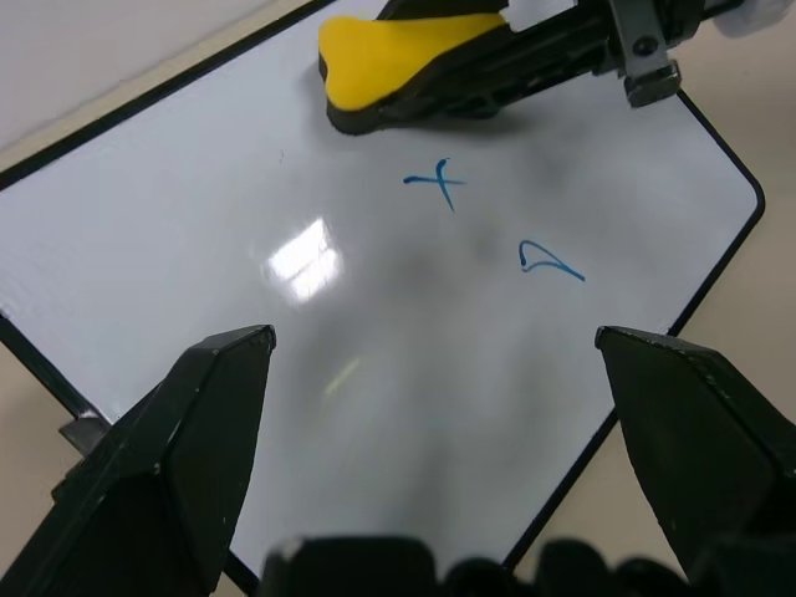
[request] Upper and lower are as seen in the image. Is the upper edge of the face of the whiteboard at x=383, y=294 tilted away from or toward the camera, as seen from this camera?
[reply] away
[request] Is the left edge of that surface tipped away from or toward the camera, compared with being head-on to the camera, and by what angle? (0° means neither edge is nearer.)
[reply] 17° toward
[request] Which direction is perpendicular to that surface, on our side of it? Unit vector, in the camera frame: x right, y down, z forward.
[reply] (0.32, -0.19, -0.93)
